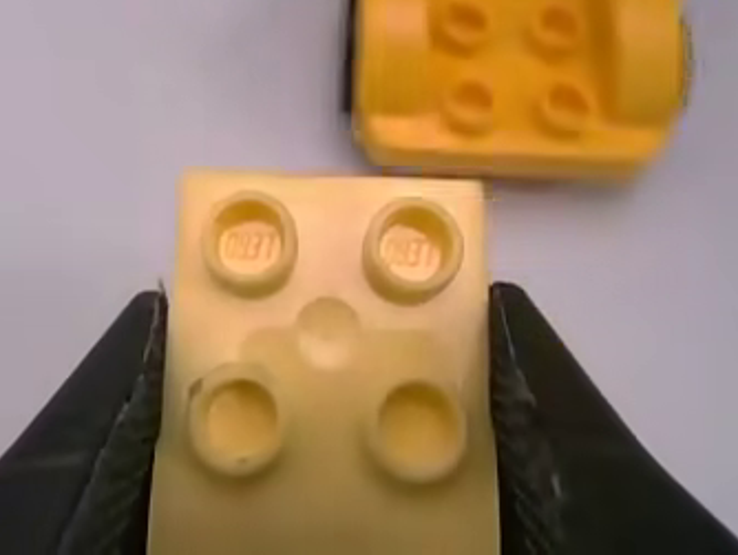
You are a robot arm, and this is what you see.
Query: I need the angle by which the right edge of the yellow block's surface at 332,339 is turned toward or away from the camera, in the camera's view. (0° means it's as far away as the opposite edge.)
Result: 2 deg away from the camera.
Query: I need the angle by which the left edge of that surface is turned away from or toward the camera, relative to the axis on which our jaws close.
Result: 0 deg.
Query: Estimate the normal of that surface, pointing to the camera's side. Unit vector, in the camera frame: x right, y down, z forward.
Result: x=0.07, y=-0.12, z=-0.99
